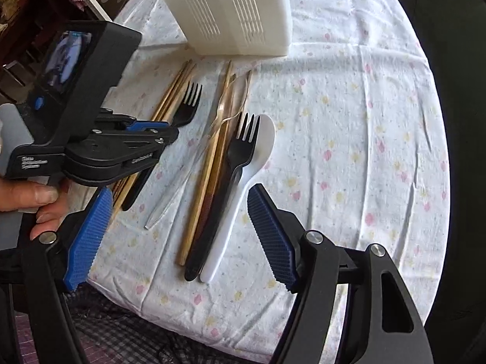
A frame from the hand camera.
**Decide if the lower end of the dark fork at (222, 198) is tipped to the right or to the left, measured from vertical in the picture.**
left

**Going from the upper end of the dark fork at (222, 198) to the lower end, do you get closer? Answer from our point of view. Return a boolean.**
true

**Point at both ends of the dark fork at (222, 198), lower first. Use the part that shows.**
(186, 280) and (251, 114)

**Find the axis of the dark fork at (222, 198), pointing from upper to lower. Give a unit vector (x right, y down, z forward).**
[-0.32, 0.92, -0.23]

